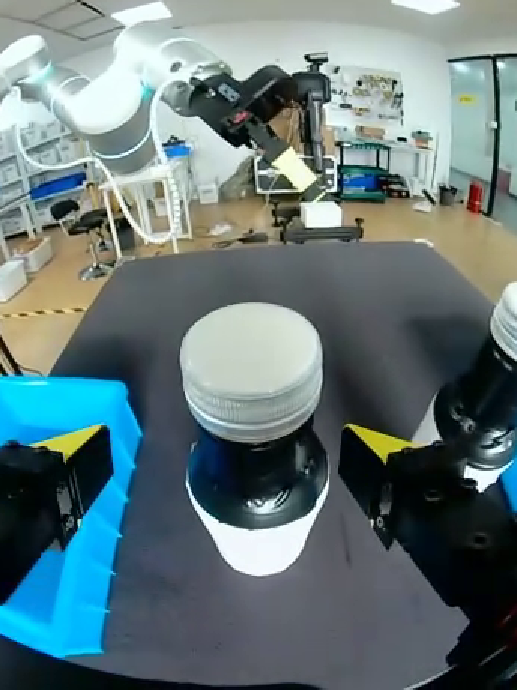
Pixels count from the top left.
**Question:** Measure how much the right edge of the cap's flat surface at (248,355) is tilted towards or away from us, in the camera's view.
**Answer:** towards by 6°

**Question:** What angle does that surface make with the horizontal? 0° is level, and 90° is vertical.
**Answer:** 5°

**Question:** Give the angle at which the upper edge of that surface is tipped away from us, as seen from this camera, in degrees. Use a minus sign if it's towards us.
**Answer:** 43

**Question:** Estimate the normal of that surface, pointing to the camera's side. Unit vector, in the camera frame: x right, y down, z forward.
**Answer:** x=-0.06, y=-0.71, z=-0.71

